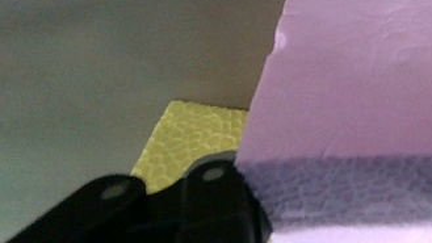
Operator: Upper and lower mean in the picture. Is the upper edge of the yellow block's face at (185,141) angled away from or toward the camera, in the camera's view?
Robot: away from the camera
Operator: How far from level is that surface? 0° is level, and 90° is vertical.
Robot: 77°
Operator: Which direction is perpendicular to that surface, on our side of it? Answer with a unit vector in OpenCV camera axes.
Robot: (0.01, -0.78, -0.63)
